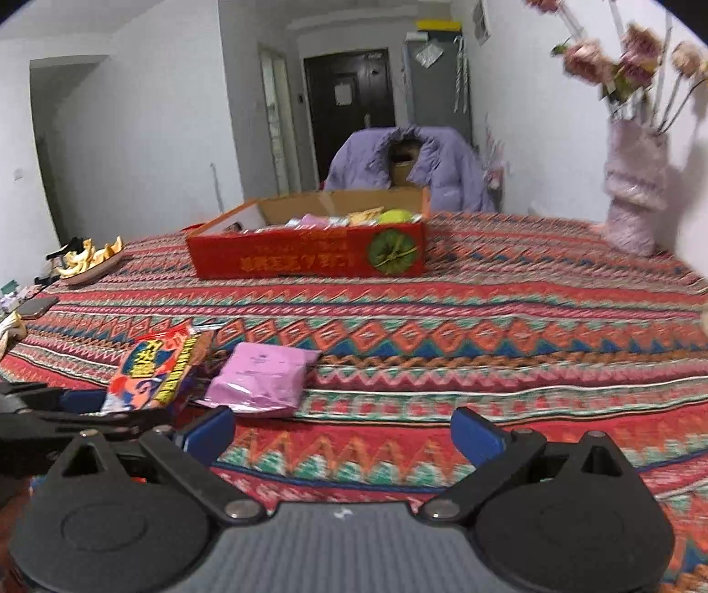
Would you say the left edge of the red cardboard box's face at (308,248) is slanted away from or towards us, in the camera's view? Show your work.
Normal (right, down, forward): (-0.19, 0.50, -0.84)
Result: Away

